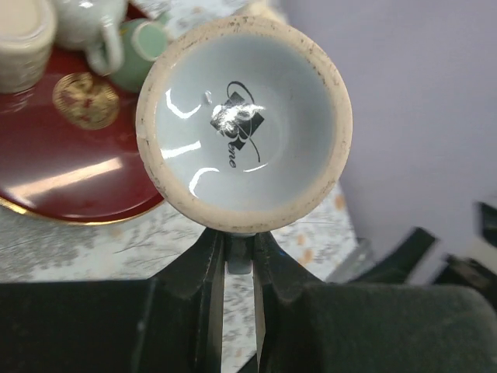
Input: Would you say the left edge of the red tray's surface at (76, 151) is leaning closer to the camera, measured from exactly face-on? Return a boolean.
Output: true
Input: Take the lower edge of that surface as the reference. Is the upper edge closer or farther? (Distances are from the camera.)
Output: farther
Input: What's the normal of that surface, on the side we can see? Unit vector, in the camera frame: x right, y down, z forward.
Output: x=0.67, y=-0.16, z=-0.72
